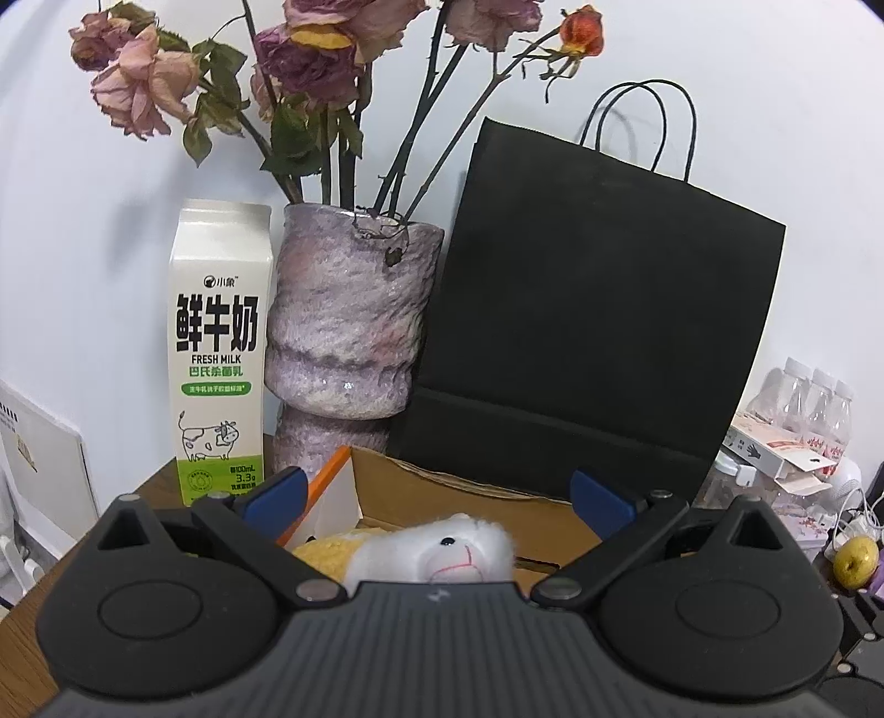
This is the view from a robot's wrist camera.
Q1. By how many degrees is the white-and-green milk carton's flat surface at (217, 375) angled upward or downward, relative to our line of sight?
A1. 22° downward

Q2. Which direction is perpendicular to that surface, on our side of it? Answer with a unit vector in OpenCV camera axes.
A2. x=0.50, y=0.34, z=-0.80

